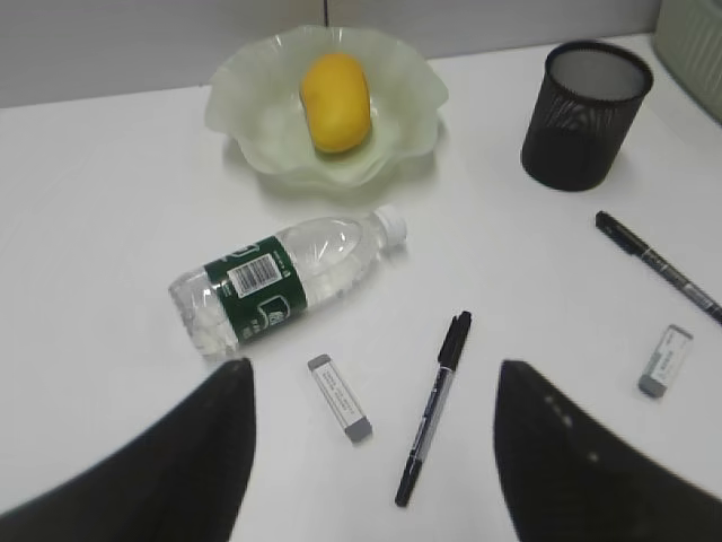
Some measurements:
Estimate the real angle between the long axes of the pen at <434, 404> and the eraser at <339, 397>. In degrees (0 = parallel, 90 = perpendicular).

53°

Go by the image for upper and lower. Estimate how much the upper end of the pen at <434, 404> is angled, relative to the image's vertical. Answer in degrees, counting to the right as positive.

18

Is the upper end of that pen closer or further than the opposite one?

Further

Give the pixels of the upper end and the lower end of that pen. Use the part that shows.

<465, 311> and <400, 506>

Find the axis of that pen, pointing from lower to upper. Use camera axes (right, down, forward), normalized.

x=0.38, y=-0.77, z=0.52

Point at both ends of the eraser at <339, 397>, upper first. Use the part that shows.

<315, 357> and <363, 439>

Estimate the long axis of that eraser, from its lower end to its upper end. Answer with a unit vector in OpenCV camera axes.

x=-0.51, y=-0.69, z=0.51

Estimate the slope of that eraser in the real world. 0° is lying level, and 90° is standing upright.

0°

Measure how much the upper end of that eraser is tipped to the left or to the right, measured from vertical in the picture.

Left by 31°

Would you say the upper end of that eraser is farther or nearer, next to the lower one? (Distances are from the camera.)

Farther

